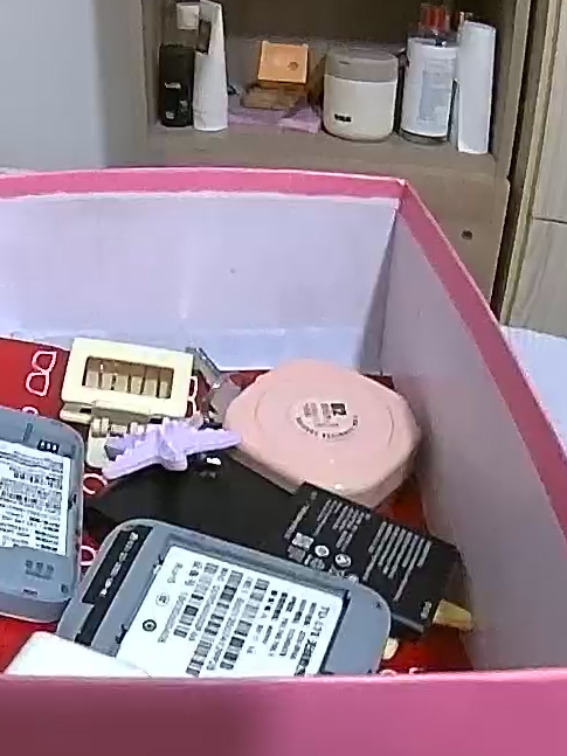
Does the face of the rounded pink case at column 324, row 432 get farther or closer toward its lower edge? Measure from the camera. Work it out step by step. Normal (right, down, forward): (0.10, -0.78, -0.61)
Result: Closer
